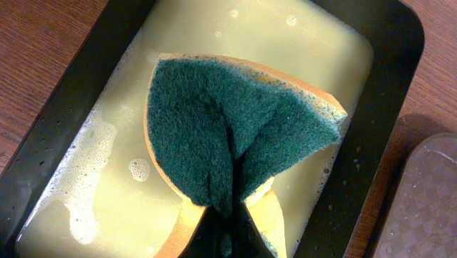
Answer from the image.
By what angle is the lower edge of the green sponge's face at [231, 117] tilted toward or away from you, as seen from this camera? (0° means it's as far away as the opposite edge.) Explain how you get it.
Normal (right, down, forward): (-0.04, -0.01, -1.00)
Result: Toward by 4°.
